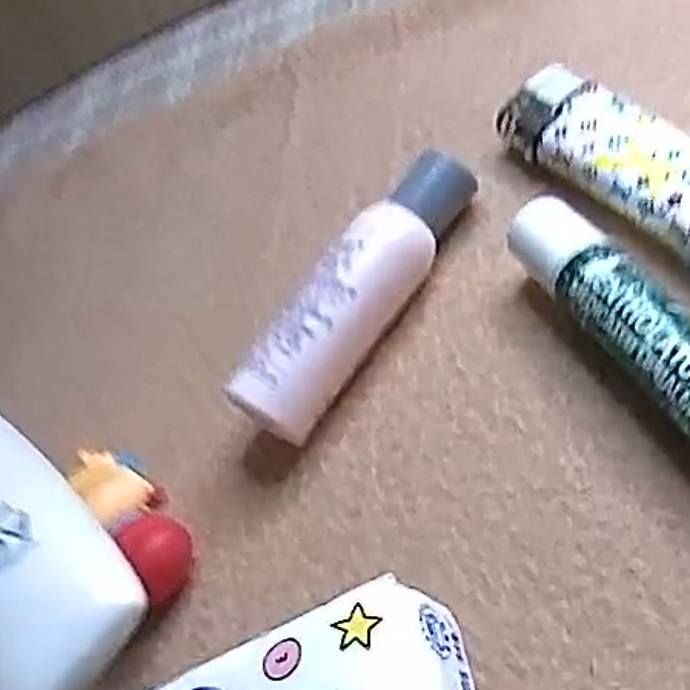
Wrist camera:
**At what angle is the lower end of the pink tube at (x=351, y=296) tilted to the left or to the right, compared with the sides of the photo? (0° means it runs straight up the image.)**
left by 38°

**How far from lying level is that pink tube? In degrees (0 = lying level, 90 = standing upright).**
3°

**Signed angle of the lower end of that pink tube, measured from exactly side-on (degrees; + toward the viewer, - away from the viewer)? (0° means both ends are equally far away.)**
15

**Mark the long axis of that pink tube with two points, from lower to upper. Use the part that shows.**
(x=247, y=435) and (x=461, y=162)

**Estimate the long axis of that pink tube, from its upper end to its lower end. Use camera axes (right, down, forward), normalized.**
(-0.58, 0.78, -0.21)

